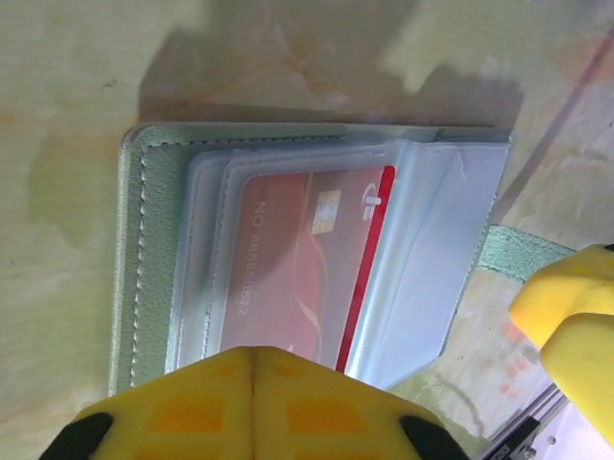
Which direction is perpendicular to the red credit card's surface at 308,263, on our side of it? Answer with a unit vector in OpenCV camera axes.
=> x=0.70, y=0.38, z=-0.61
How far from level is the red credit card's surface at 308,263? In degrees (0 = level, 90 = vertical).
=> 0°
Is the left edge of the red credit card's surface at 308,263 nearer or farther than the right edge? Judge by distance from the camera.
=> nearer
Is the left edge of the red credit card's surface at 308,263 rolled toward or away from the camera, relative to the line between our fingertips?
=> toward
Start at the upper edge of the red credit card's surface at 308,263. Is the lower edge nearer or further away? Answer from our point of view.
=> further away
